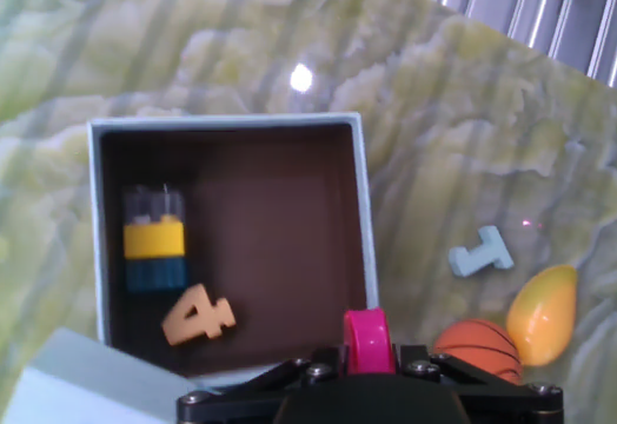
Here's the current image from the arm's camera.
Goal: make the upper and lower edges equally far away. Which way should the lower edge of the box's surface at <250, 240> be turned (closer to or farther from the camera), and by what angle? turn it farther from the camera by 1°
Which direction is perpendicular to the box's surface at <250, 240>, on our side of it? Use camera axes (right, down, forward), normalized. [0.14, -0.07, -0.99]
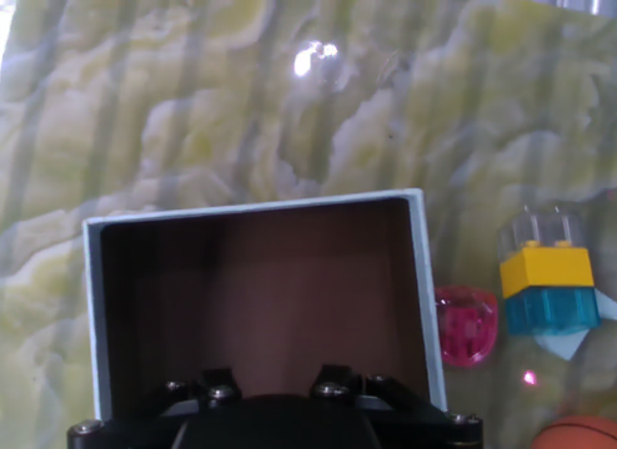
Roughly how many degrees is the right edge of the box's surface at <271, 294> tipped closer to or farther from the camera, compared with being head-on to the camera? farther by 1°
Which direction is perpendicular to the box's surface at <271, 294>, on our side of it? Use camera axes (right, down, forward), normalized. [0.08, -0.05, -1.00]
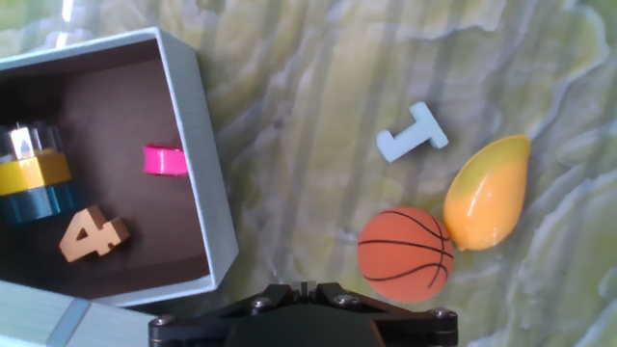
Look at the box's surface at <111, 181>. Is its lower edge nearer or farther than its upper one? farther
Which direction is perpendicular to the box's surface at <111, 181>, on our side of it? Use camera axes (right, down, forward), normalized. [0.00, 0.13, -0.99]
